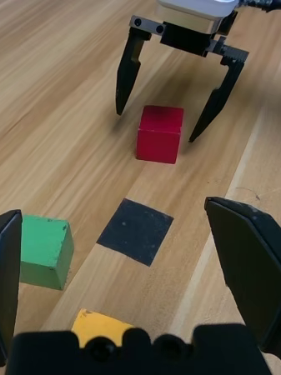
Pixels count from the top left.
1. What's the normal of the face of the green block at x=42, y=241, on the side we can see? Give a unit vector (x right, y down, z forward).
[0.07, -0.62, -0.78]
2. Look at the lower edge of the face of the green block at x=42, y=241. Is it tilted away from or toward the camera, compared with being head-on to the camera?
Toward the camera
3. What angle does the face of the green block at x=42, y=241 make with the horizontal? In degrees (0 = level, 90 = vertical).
2 degrees
